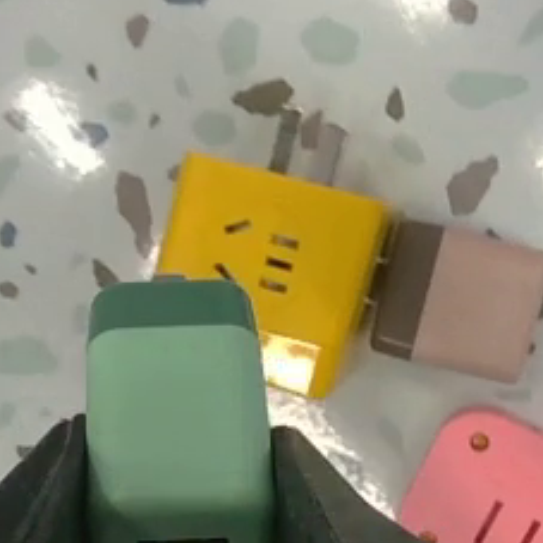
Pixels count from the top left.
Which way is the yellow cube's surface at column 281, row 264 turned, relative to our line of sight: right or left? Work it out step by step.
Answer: Normal (right, down, forward): x=-0.21, y=0.04, z=-0.98
Result: Left.
